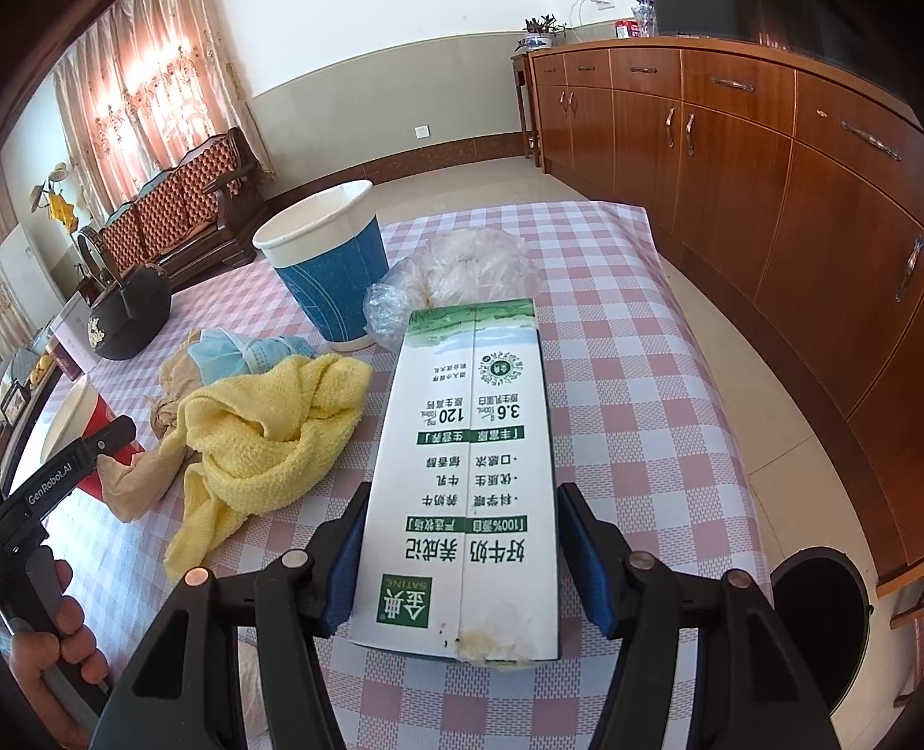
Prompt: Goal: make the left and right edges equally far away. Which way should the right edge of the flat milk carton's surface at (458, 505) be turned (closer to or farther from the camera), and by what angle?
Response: turn it farther from the camera by 12 degrees

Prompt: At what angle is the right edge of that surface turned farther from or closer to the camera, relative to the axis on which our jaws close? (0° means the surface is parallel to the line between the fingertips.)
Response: closer to the camera by 11 degrees

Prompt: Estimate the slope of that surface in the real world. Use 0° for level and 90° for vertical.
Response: 1 degree

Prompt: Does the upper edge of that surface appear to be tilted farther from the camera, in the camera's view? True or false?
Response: true

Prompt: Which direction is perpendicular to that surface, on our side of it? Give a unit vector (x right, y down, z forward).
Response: (-0.19, -0.65, -0.74)

